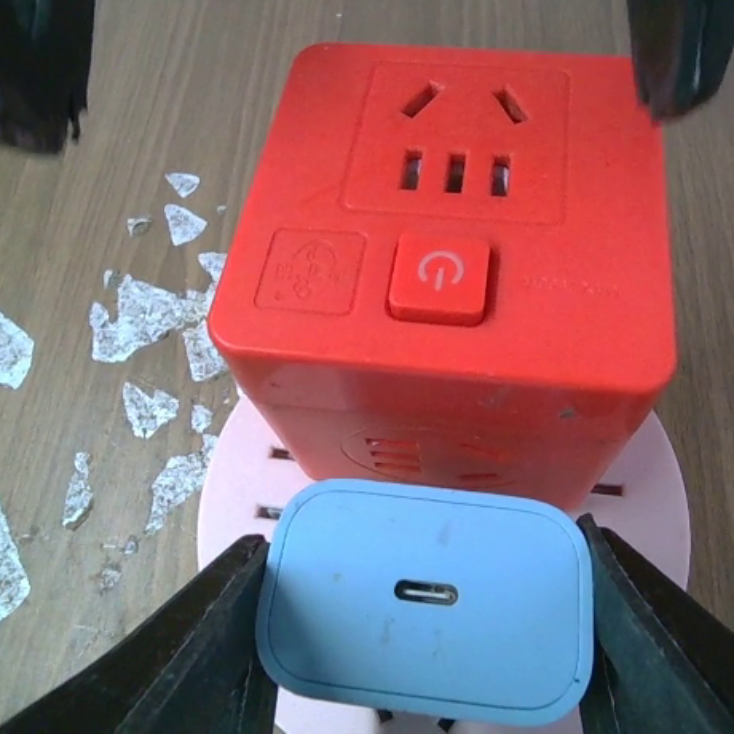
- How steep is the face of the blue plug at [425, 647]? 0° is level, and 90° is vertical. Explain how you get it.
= Normal (right, down, forward): (-0.10, -0.45, -0.88)
Up: (-0.12, -0.41, -0.90)
Result: 3 degrees
